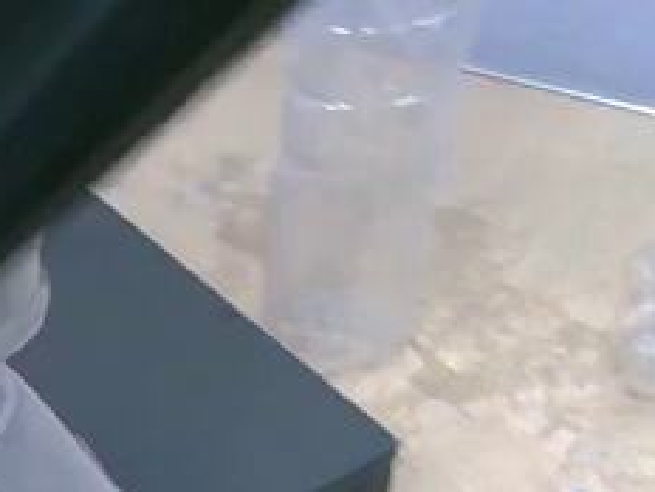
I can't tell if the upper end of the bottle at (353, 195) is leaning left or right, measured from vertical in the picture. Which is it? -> right
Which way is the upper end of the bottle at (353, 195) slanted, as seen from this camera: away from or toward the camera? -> toward the camera
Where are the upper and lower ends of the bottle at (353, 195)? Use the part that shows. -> (385, 0) and (325, 371)
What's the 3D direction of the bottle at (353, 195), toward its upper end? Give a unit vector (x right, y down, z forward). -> [0.08, -0.82, -0.57]
